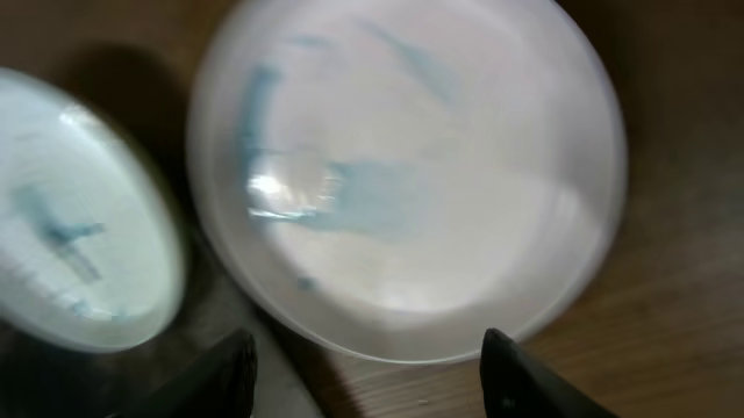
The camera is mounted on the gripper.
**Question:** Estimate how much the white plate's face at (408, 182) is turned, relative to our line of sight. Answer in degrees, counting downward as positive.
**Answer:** 12

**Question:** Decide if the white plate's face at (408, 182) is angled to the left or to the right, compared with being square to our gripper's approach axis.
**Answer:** Left

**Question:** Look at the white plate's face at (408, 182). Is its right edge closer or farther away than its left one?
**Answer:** Closer

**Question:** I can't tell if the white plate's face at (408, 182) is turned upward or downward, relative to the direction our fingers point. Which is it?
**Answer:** Up

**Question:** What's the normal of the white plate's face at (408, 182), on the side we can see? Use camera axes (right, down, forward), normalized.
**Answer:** x=-0.27, y=0.27, z=-0.92

